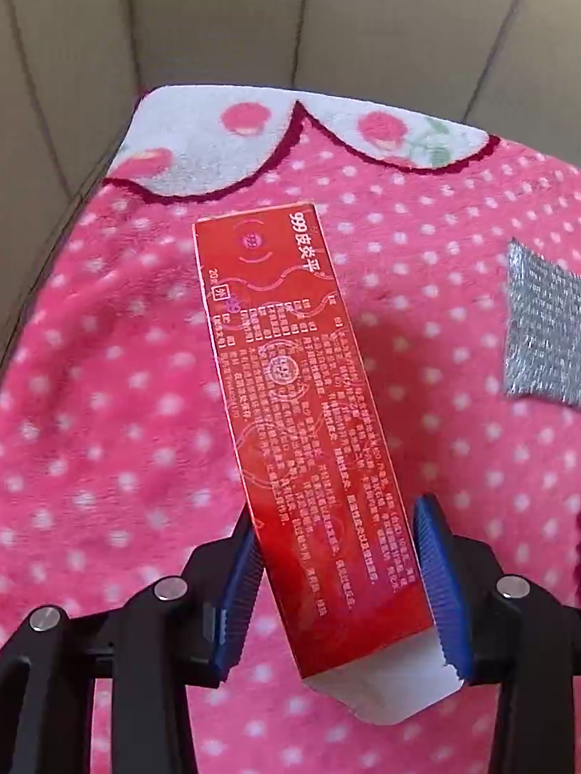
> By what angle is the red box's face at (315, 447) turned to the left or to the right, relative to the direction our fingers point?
11 degrees right
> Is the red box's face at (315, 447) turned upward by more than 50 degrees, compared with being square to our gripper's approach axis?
No
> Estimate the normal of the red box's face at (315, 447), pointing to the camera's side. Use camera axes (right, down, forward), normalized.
x=0.07, y=-0.25, z=-0.97
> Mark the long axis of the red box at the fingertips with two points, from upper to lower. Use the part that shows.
(251, 207) and (370, 662)
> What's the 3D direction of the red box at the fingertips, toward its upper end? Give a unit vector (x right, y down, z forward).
x=-0.24, y=-0.94, z=0.23
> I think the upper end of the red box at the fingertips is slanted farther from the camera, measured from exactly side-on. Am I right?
Yes
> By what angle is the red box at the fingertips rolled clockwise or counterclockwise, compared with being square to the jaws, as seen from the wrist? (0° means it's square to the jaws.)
17 degrees CCW
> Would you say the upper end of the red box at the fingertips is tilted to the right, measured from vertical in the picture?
No
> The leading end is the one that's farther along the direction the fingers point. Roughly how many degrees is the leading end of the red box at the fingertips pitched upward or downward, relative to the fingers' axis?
64 degrees up
